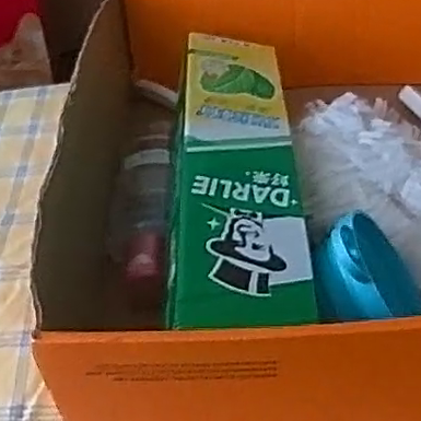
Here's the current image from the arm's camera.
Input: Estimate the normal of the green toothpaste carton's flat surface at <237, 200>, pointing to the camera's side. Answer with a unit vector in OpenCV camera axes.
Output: [0.18, -0.74, -0.65]
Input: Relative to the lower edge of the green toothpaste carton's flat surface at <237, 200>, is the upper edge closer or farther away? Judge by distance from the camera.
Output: farther away
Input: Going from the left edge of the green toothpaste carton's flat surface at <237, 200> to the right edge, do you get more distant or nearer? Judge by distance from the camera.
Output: more distant
